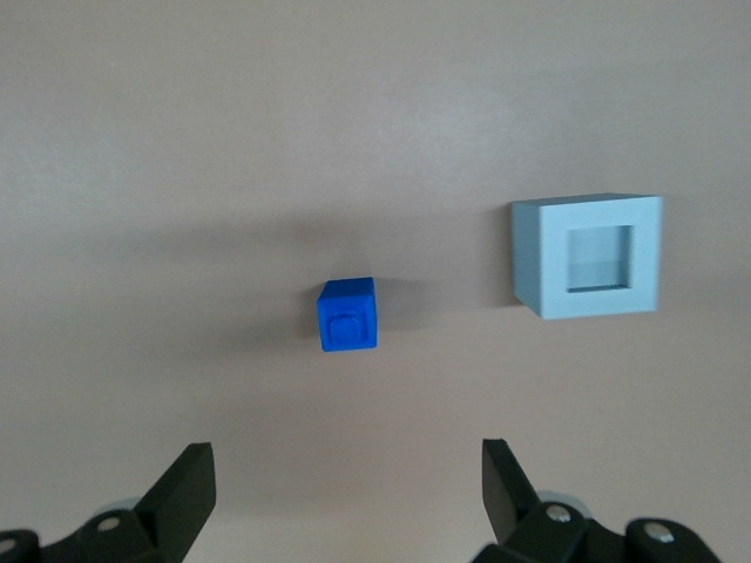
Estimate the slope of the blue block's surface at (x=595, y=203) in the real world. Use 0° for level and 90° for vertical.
1 degree
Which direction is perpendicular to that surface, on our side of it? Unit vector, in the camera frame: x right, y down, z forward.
[-0.01, 0.20, -0.98]
